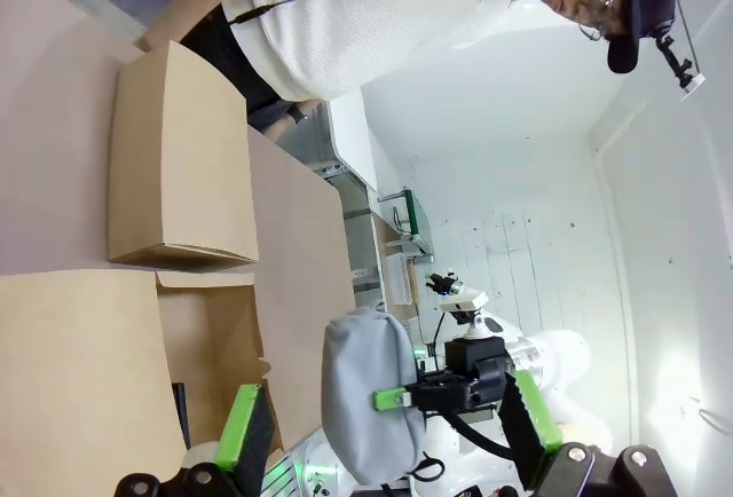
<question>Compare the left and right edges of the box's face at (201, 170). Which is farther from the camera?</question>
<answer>the right edge</answer>
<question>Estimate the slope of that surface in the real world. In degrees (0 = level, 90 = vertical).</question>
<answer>1 degree</answer>
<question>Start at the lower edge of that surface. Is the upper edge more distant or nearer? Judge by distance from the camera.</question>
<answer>more distant</answer>
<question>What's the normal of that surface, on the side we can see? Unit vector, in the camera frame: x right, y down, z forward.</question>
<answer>[0.95, -0.17, -0.25]</answer>
